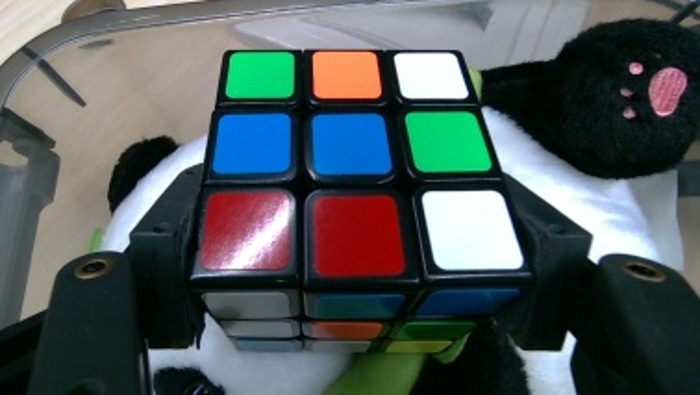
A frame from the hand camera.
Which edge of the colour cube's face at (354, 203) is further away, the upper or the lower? the upper edge
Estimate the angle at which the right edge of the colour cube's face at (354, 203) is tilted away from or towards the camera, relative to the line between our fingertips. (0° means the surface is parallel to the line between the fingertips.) 1° away from the camera
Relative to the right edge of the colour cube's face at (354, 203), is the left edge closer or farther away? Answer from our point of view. closer
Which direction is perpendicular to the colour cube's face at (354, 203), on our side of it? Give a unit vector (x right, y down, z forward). [0.12, -0.47, -0.87]
